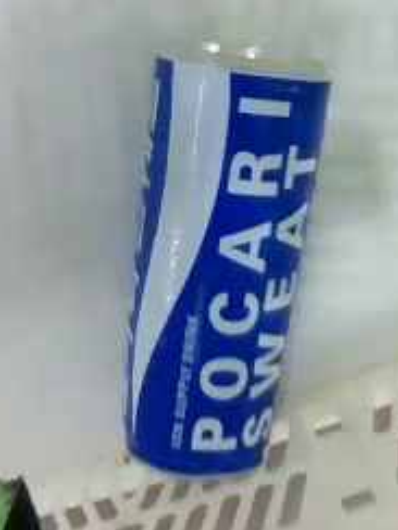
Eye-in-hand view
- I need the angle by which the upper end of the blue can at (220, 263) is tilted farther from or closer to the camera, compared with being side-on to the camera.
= Closer to the camera by 22°.
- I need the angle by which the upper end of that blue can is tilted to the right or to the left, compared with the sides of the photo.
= To the right by 7°.
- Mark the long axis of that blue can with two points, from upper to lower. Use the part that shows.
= (246, 49) and (193, 476)
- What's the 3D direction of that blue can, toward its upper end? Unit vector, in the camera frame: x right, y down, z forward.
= (0.11, -0.93, -0.35)
